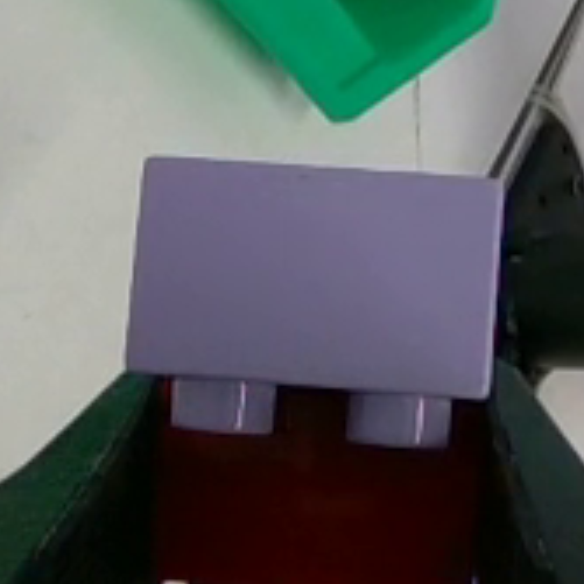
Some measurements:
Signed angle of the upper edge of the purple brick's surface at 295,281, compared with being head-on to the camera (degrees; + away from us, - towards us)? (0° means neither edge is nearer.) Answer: -3
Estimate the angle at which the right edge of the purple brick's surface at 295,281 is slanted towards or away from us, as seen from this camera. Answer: 3° towards.
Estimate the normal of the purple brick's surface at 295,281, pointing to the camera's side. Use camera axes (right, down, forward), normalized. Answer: [-0.05, 0.05, -1.00]
